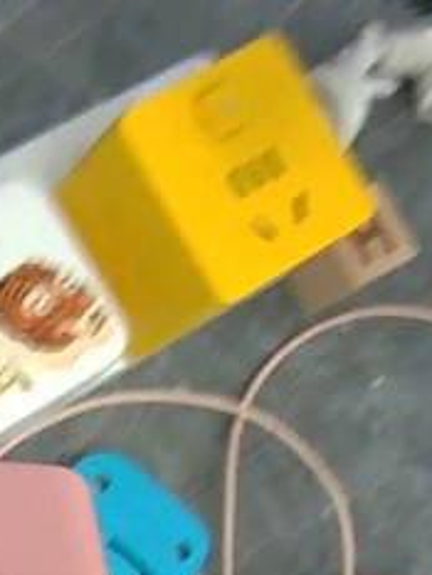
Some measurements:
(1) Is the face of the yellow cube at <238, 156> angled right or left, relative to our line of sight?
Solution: Right.
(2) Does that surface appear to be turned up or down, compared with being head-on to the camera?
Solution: Up.
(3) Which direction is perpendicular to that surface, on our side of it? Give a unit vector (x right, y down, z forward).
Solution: (0.51, -0.31, -0.81)
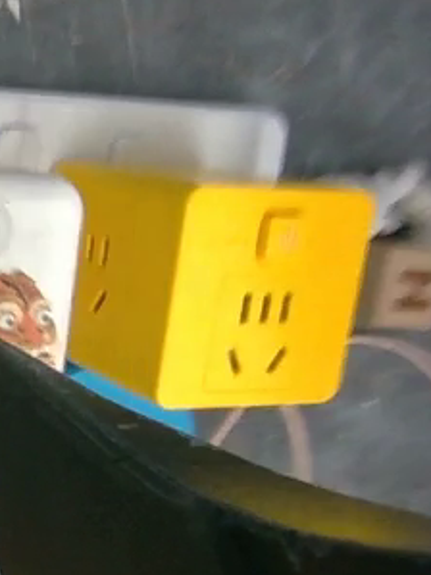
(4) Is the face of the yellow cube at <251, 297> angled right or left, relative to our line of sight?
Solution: Right.
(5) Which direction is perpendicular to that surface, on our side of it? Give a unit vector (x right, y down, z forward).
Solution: (0.66, 0.23, -0.71)
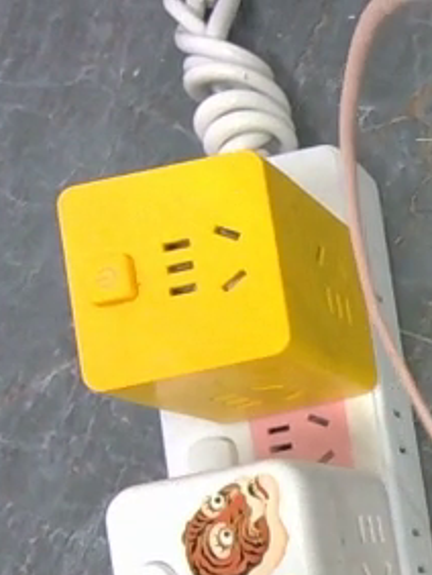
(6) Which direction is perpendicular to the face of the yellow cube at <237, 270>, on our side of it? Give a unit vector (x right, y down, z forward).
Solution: (-0.51, -0.25, -0.82)
